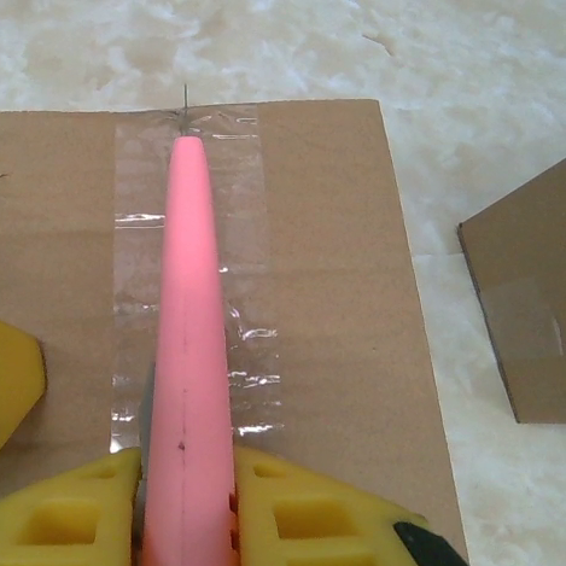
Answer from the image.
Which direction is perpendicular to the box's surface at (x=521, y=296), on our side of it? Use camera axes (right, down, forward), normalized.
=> x=-0.95, y=0.13, z=-0.27
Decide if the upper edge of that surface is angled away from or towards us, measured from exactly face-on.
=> Towards.
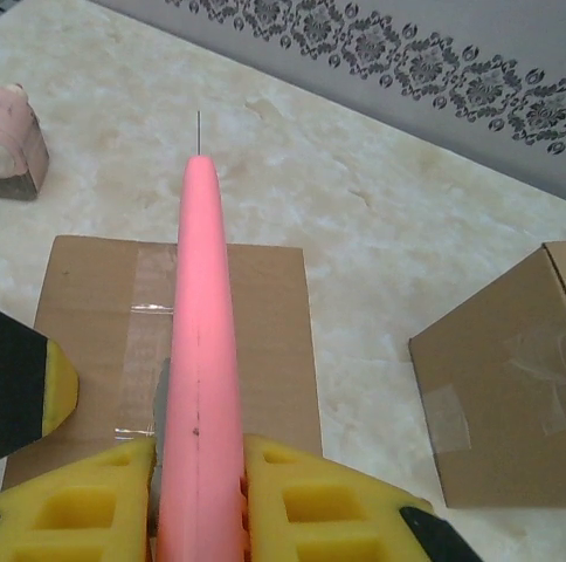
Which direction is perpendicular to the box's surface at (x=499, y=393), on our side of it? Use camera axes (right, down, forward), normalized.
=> x=-0.97, y=0.00, z=-0.23
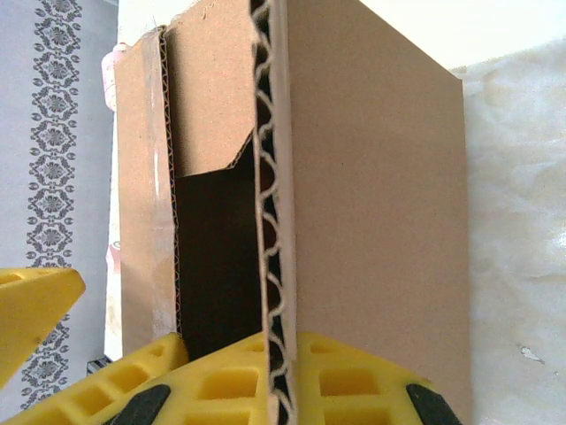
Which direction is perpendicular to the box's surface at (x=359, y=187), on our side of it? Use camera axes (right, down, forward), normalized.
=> x=0.71, y=-0.01, z=-0.71
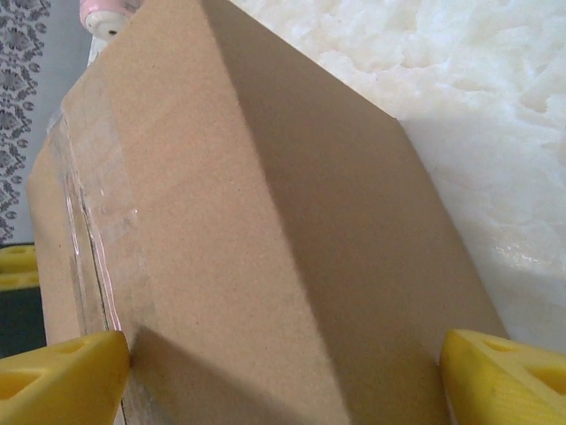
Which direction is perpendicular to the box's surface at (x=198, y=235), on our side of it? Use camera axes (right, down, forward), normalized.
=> x=-0.57, y=-0.06, z=-0.82
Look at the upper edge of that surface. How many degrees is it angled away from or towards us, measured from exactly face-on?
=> 1 degree away.
